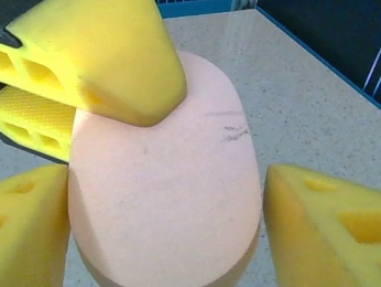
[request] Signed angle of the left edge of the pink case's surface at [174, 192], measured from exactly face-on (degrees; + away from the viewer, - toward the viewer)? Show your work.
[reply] Normal (right, down, forward): [0.03, -0.47, -0.88]
Result: 0
